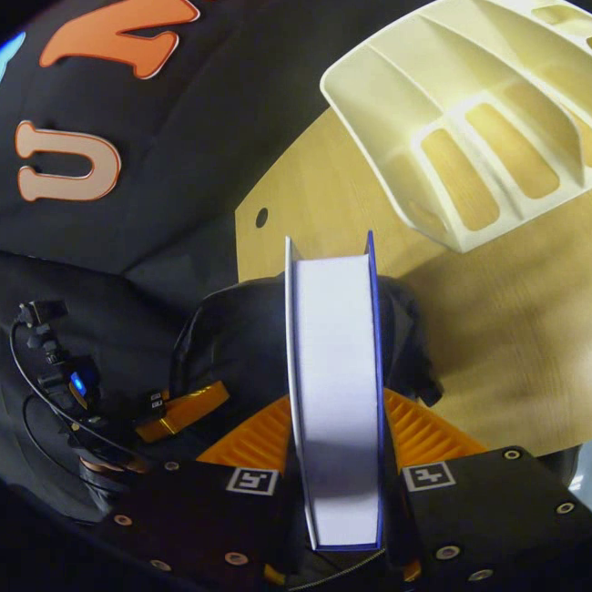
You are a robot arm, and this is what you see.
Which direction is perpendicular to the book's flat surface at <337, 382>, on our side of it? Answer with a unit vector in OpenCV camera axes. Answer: (-0.18, -0.17, -0.97)
